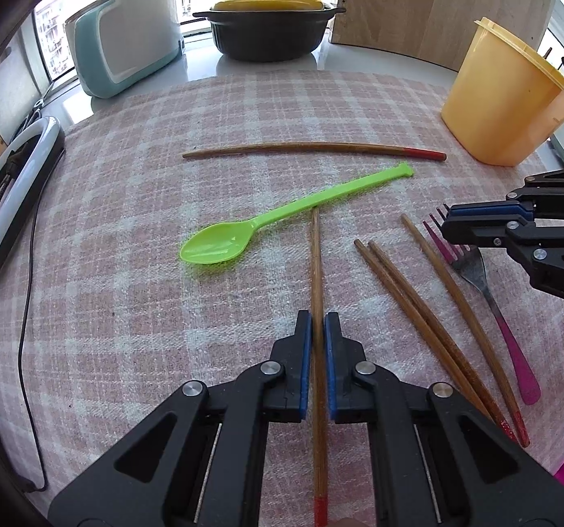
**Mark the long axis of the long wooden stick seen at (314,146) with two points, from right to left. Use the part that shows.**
(446,158) and (182,156)

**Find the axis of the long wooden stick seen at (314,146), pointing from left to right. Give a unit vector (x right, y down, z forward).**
x=1.00, y=-0.08, z=0.04

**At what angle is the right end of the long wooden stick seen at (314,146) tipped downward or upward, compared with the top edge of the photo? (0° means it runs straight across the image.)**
0 deg.

